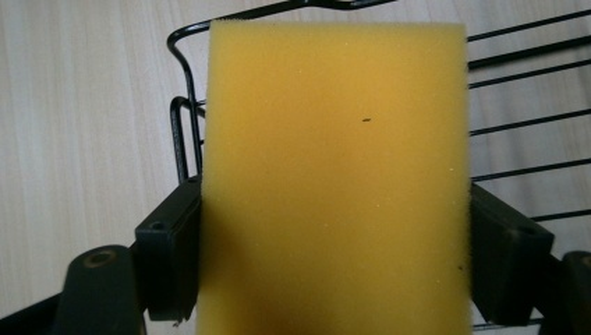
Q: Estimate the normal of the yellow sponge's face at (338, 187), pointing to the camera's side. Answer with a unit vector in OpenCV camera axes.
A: [-0.03, -0.02, -1.00]
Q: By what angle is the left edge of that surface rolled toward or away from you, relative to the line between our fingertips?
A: 2 deg away from me
